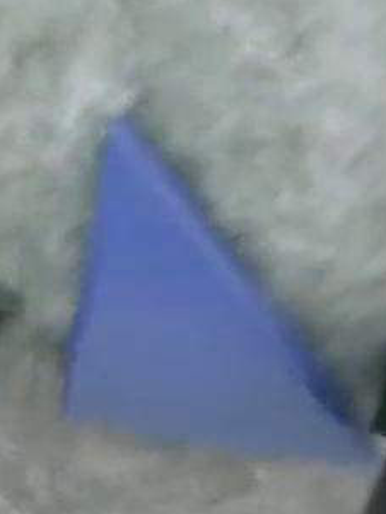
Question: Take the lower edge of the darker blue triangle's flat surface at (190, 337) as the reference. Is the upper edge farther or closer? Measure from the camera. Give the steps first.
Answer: Normal (right, down, forward): x=0.09, y=0.52, z=-0.85
Result: closer

